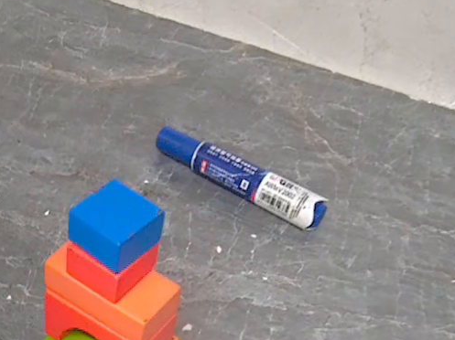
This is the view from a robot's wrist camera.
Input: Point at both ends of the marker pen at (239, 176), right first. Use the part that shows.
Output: (322, 220) and (158, 134)
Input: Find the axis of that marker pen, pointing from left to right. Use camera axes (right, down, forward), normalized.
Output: [0.81, 0.42, -0.40]
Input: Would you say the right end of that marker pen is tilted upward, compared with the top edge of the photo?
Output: nope
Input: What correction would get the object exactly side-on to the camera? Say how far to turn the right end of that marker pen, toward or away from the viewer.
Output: turn it 23° away from the viewer
